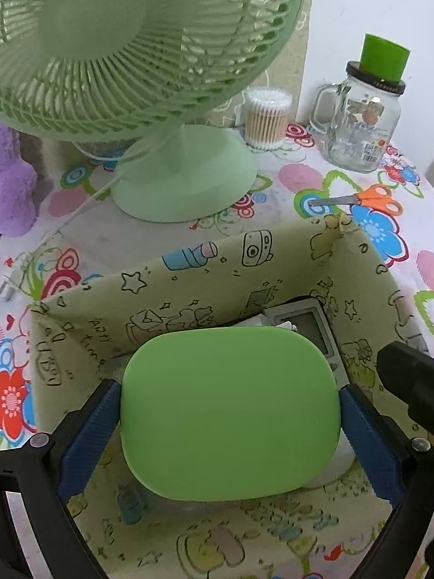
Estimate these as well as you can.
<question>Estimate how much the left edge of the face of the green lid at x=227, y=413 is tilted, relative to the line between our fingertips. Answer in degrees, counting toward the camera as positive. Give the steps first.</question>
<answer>Normal (right, down, forward): (-0.02, -0.46, -0.89)
Line between the fingertips: (1.00, 0.01, -0.03)
Result: 0</answer>
